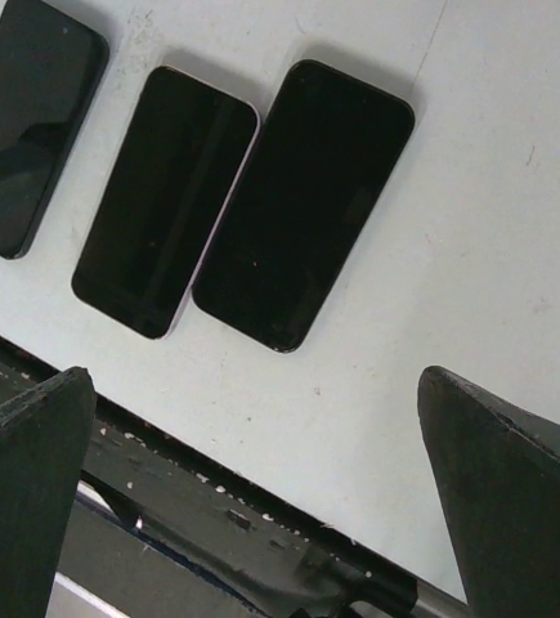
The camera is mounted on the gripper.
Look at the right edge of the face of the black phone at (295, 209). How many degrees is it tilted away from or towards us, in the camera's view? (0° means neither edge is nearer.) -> 11 deg towards us
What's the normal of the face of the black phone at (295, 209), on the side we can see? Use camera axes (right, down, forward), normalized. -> (-0.21, 0.18, -0.96)
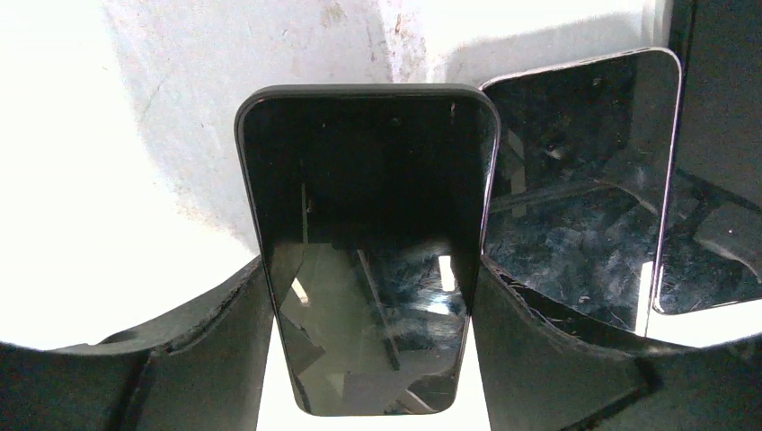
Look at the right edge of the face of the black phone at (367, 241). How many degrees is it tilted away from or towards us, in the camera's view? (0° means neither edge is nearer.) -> 2 deg towards us
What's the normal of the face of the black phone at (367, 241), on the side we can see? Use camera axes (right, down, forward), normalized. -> (0.00, 0.51, -0.86)
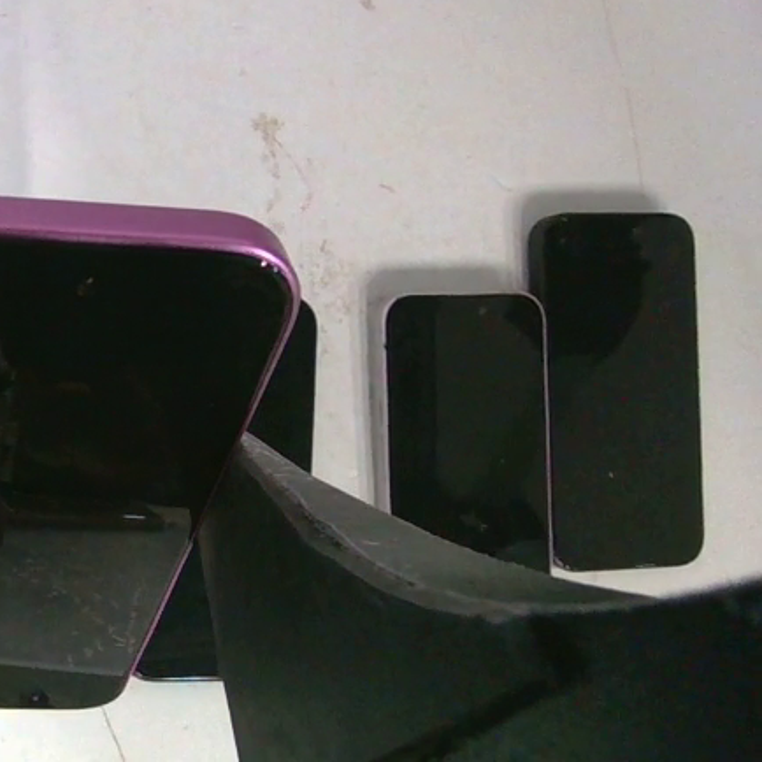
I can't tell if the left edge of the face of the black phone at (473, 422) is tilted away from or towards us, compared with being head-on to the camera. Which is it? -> Towards us
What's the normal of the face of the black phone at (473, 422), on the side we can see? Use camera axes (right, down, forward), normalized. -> (0.54, 0.02, -0.84)
